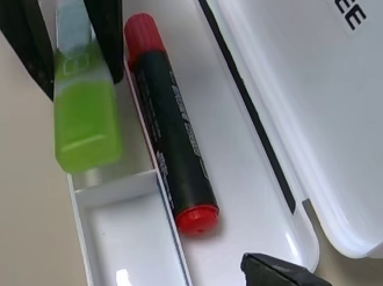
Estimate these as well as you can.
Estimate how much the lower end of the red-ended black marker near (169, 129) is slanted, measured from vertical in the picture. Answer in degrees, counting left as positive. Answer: -18
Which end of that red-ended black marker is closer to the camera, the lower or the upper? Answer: The lower end.
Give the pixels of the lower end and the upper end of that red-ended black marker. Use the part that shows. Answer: (203, 234) and (133, 16)
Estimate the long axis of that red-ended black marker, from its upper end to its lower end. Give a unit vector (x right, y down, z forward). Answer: [0.28, 0.77, -0.58]
